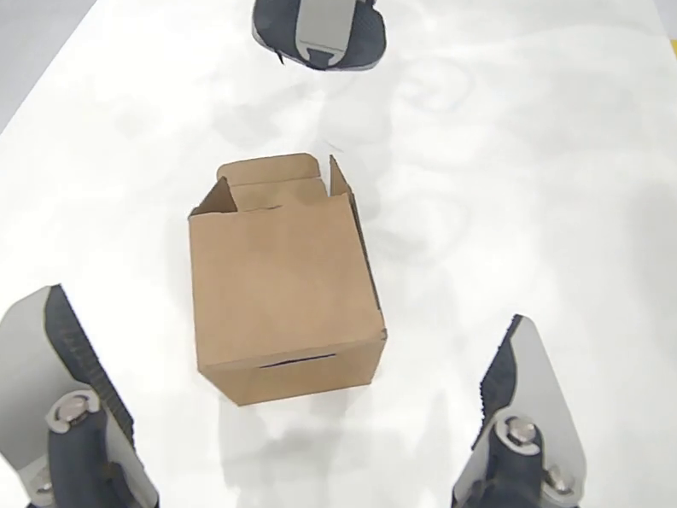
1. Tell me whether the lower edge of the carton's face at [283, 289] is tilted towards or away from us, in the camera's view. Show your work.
Normal (right, down, forward): x=0.02, y=-0.52, z=-0.86
Result: towards us
